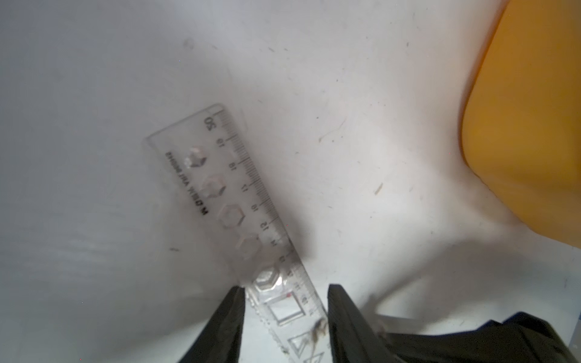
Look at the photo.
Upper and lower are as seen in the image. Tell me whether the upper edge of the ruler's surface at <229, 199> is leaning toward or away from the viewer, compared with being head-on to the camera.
Toward the viewer
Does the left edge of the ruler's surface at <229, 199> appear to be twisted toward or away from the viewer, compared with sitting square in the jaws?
Toward the viewer
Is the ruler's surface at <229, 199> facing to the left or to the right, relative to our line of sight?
To the right
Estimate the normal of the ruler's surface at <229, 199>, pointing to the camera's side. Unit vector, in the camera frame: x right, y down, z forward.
x=0.41, y=0.20, z=-0.89
